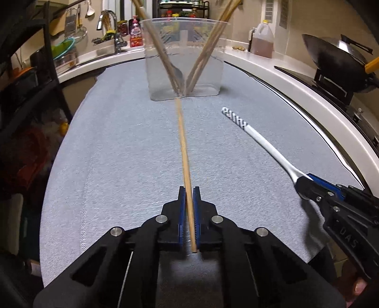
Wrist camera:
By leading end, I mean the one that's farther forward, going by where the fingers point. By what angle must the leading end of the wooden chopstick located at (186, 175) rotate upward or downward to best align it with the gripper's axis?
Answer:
Turn it 31° downward.
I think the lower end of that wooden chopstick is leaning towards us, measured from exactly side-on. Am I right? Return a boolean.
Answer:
True
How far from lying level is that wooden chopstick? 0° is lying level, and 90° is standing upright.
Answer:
1°.
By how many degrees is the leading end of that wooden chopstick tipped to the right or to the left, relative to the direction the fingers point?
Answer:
6° to the left.
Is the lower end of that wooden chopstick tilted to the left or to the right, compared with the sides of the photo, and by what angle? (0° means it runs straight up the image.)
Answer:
6° to the right.
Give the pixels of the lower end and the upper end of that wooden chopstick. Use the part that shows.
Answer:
(195, 252) and (178, 97)
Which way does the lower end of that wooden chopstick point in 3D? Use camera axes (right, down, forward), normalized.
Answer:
[0.10, 0.72, -0.69]
